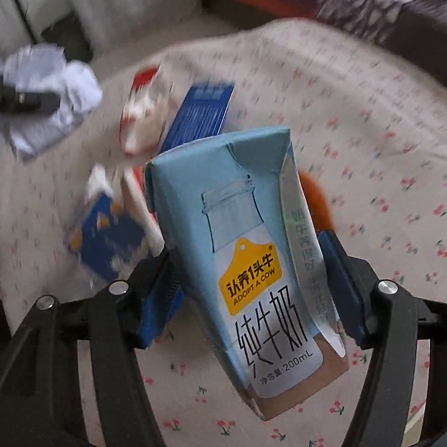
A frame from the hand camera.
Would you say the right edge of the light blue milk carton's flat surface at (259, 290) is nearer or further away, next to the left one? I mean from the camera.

Further away

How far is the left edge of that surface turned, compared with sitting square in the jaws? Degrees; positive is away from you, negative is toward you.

-28

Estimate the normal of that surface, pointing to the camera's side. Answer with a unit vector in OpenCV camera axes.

(0.37, -0.02, -0.93)

